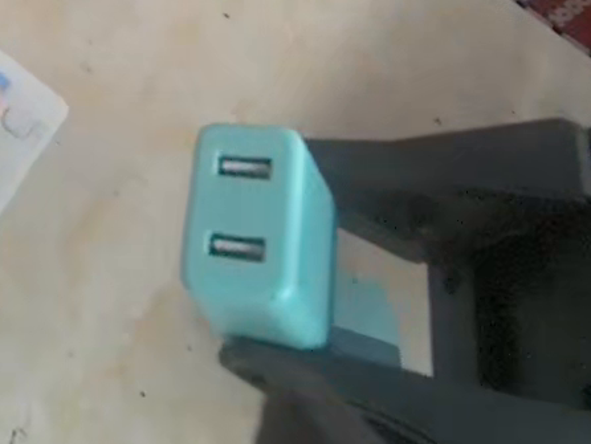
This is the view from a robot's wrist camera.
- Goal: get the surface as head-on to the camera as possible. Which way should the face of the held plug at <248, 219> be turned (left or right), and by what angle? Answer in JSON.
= {"turn": "right", "degrees": 10}
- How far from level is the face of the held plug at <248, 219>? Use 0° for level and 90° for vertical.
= 39°
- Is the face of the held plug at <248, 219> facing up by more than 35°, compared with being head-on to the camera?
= nope
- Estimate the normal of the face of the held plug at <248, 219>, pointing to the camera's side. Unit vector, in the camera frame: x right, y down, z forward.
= [-0.13, -0.31, -0.94]
